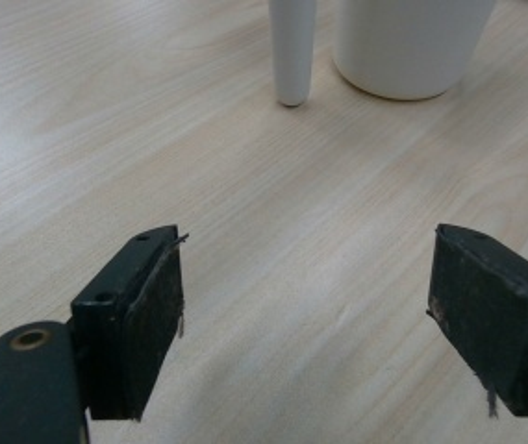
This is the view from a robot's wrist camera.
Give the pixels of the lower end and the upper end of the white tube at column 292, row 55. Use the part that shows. column 291, row 106 and column 293, row 0
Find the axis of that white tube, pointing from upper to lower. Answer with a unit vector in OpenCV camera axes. (0.04, 0.54, 0.84)
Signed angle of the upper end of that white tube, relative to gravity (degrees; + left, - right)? 1
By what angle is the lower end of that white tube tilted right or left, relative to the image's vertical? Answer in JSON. {"direction": "left", "degrees": 1}
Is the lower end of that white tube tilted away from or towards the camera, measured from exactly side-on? Away.
